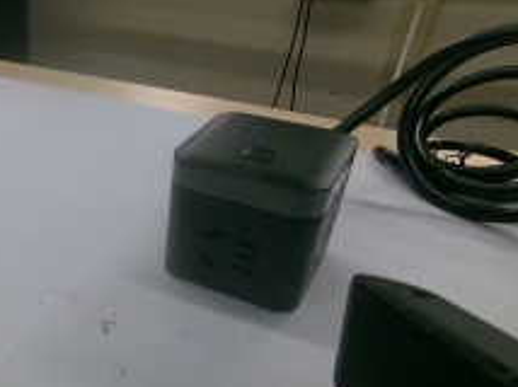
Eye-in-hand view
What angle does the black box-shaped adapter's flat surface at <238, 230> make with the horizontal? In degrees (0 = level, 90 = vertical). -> 89 degrees.
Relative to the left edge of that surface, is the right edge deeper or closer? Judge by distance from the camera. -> Closer.
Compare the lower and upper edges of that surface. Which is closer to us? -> The upper edge.
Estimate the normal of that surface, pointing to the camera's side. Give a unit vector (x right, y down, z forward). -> x=-0.29, y=0.40, z=-0.87
